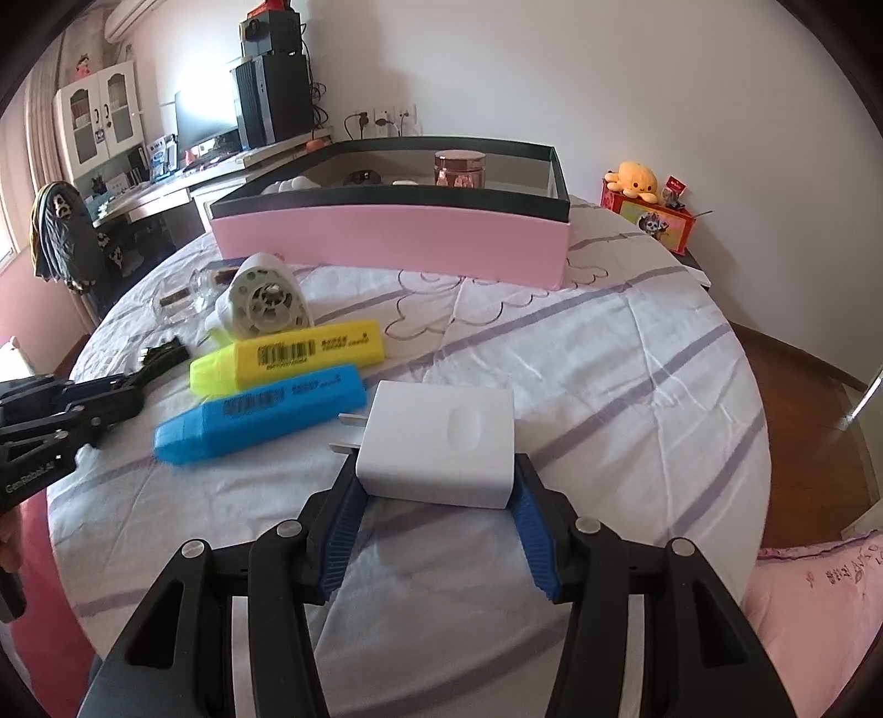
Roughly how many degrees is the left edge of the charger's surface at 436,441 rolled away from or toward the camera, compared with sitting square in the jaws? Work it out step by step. Normal (right, down, forward): x=-0.02, y=-0.71, z=-0.70
Line between the fingertips: x=1.00, y=0.00, z=0.02
Result: 2 deg away
